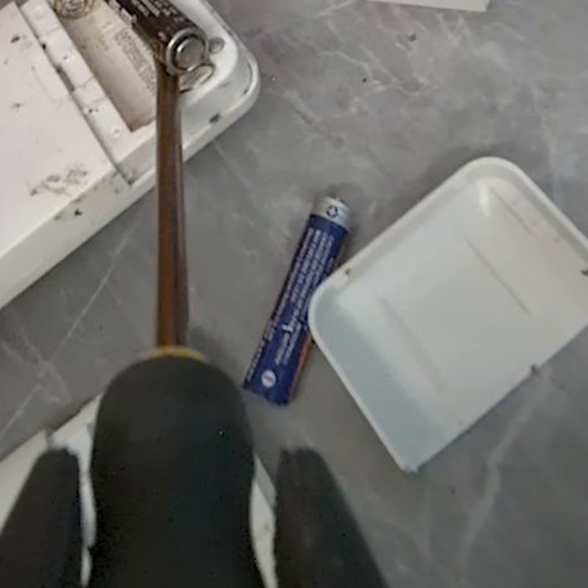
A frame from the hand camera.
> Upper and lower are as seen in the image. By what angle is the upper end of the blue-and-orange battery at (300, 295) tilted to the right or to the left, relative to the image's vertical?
right by 20 degrees
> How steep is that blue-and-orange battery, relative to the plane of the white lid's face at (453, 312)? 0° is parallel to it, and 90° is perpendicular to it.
7 degrees
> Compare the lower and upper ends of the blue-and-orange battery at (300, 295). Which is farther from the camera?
upper
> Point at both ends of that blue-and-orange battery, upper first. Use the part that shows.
(336, 197) and (262, 398)
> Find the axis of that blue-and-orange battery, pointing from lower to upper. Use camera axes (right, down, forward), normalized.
x=0.39, y=-0.91, z=0.14
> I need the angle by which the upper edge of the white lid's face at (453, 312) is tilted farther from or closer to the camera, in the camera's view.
farther by 5 degrees
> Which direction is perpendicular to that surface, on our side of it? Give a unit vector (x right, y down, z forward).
x=-0.18, y=-0.10, z=-0.98
